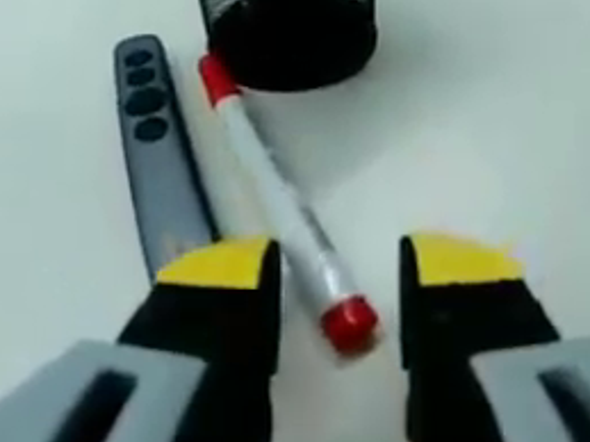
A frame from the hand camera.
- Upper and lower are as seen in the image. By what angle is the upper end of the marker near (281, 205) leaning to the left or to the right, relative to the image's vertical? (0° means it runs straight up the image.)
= Left by 29°
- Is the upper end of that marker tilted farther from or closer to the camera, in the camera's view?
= Farther
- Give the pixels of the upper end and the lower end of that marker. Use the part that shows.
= (206, 56) and (366, 347)
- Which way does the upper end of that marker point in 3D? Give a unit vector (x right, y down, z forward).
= x=-0.41, y=-0.75, z=0.52
